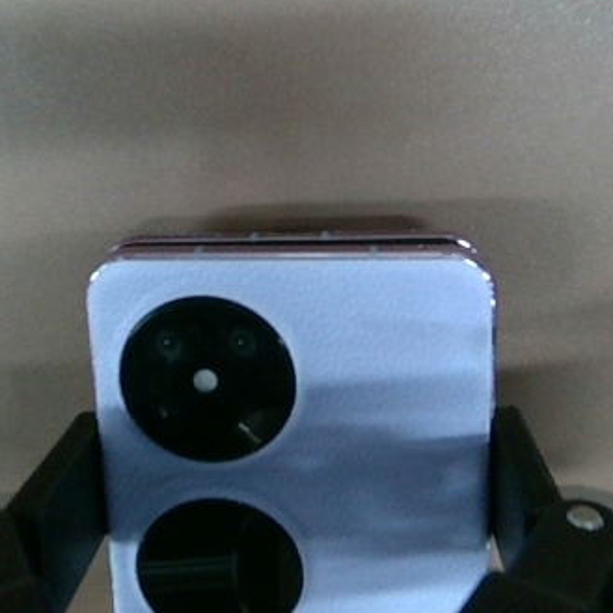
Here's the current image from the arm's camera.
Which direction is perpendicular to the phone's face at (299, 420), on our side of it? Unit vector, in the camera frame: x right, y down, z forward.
x=-0.06, y=0.32, z=-0.95

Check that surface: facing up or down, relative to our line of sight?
Down

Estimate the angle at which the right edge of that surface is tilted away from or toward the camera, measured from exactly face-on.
4 degrees toward the camera

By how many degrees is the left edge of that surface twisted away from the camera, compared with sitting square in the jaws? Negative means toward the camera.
1

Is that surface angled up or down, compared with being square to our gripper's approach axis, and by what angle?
1 degree down

